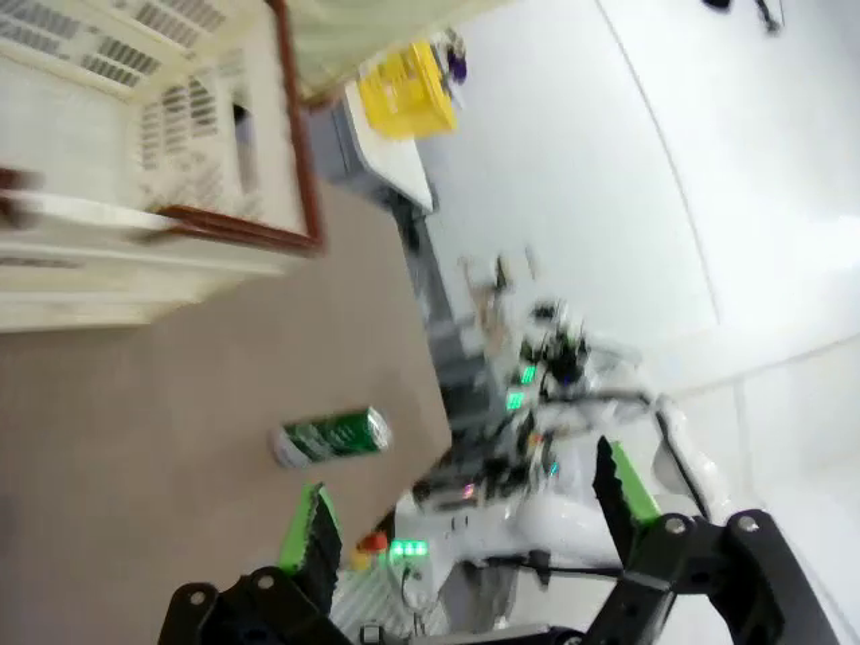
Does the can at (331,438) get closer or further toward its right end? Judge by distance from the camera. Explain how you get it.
Ends: right (389,425); left (272,451)
Axis, left to right (right, down, forward): [0.92, -0.28, -0.28]
Result: Closer

